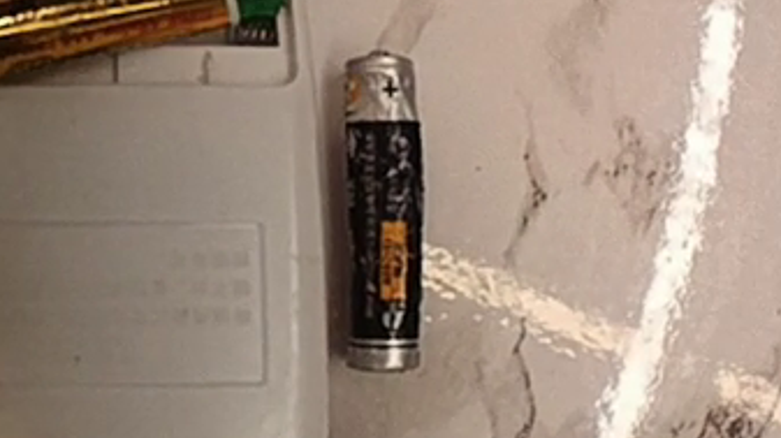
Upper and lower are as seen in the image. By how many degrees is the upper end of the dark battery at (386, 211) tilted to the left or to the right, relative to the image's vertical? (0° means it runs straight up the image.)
Left by 1°.
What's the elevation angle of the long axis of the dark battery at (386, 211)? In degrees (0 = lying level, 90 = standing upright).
1°.
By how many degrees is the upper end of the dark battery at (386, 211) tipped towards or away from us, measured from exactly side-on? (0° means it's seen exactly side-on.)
Away by 5°.
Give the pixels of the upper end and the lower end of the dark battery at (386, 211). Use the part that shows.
(379, 51) and (384, 371)
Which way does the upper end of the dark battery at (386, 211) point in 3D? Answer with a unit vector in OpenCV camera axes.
[-0.01, -1.00, 0.07]
